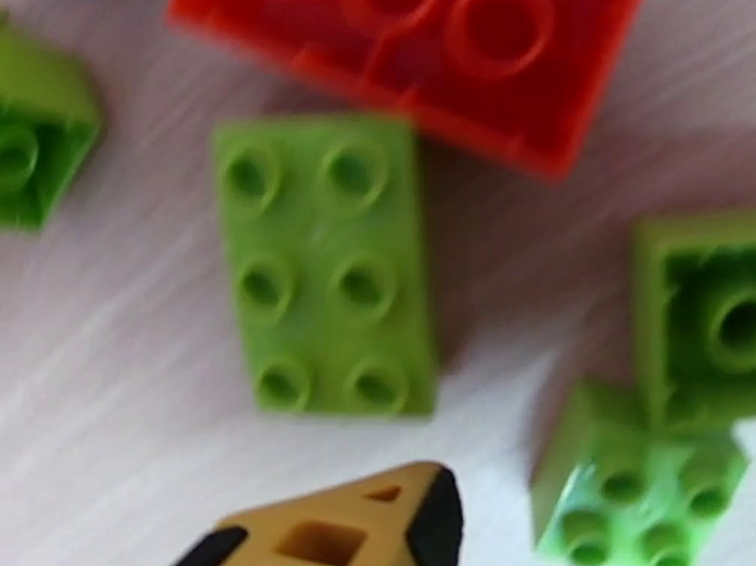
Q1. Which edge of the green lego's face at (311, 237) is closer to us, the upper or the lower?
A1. The upper edge

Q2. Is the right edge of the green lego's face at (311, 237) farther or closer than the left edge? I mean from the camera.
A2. Closer

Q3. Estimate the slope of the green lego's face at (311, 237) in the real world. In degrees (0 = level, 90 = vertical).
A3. 1°

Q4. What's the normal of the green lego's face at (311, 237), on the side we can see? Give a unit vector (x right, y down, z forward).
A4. (-0.20, 0.33, -0.92)

